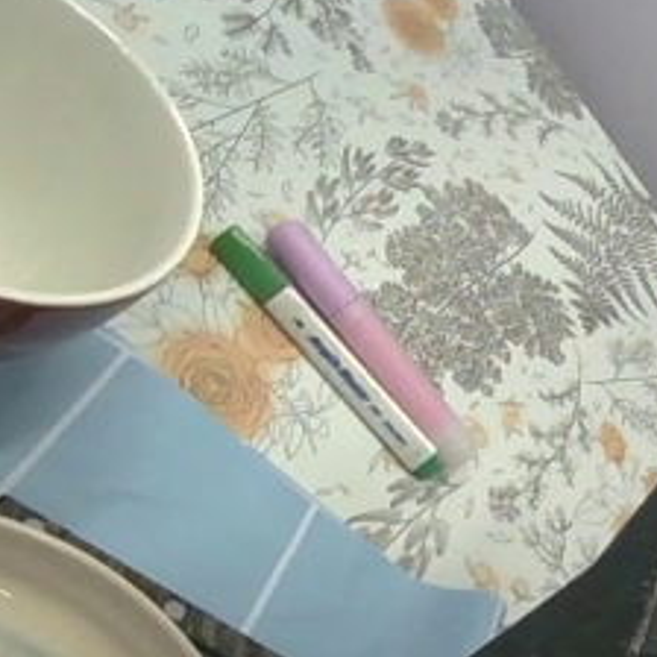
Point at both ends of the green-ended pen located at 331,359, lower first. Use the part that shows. 437,477 and 220,234
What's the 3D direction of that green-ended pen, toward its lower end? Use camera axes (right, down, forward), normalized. (0.64, 0.77, 0.00)
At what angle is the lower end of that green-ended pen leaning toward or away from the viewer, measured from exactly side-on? Away by 1°
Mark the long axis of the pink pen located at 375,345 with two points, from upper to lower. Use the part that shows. 275,225 and 470,460
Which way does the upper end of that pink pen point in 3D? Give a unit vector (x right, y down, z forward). (-0.62, -0.78, -0.04)
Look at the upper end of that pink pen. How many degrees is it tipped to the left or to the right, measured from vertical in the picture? Left by 40°
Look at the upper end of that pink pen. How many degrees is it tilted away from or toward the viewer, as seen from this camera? Toward by 4°
